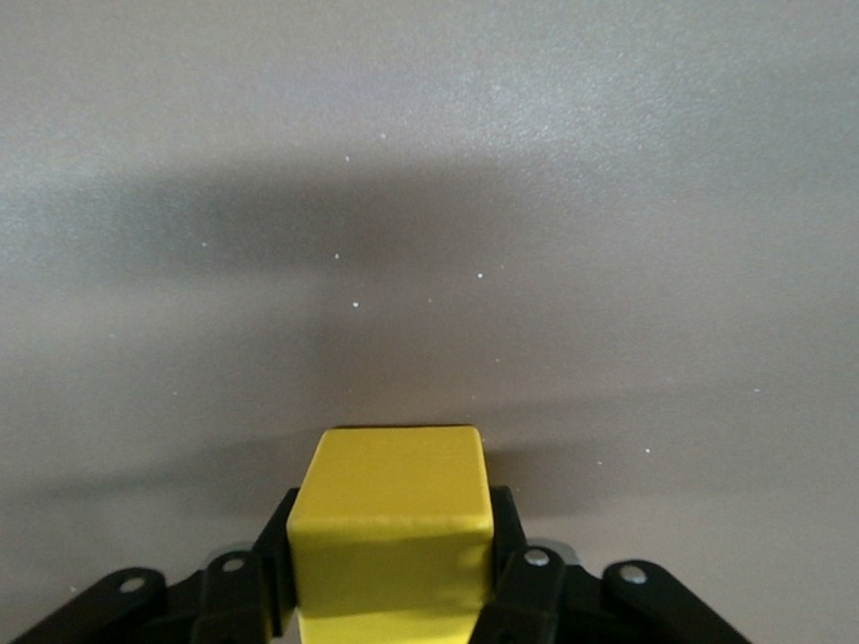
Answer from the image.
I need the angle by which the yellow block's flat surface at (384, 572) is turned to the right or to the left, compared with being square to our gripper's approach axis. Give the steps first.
Normal (right, down, forward): [0.00, 0.24, -0.97]
Fingers: [0.00, -0.11, 0.99]
Result: 0°.
